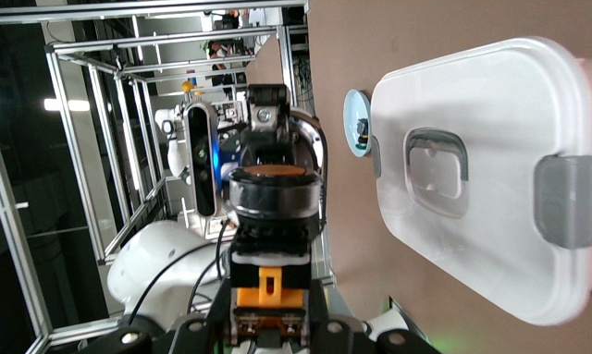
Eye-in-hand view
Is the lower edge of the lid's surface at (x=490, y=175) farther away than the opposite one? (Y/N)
Y

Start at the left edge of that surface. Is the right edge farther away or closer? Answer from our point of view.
closer

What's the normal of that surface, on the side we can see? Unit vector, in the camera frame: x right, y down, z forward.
(-0.98, 0.13, -0.18)

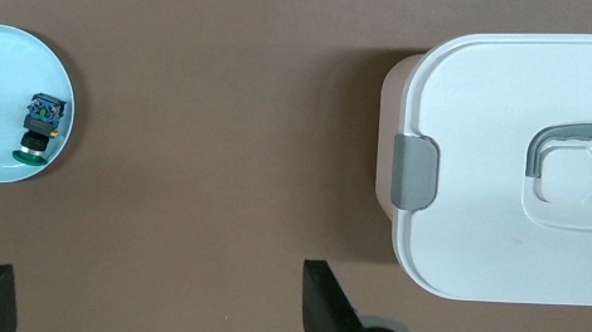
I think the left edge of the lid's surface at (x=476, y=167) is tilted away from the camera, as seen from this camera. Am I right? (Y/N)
N

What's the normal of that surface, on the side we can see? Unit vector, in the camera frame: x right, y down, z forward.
(0.18, 0.27, -0.94)

